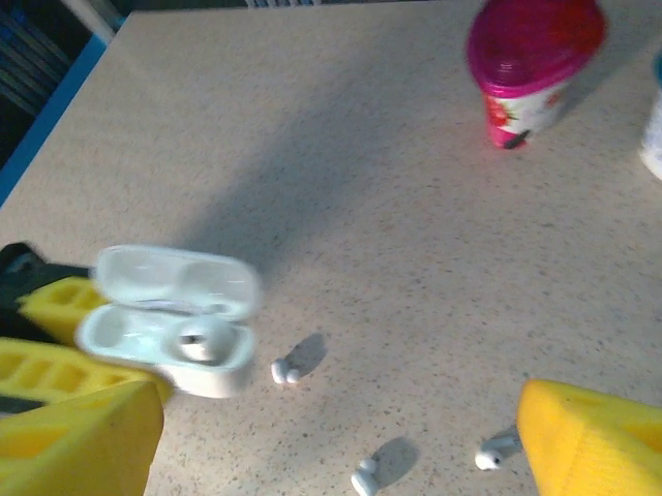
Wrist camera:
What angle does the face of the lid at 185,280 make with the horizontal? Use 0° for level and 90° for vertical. 31 degrees.
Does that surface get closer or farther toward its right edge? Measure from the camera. Closer.
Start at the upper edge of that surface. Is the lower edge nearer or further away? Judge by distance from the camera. Further away.
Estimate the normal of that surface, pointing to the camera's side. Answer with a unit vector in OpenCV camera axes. x=-0.09, y=0.08, z=-0.99
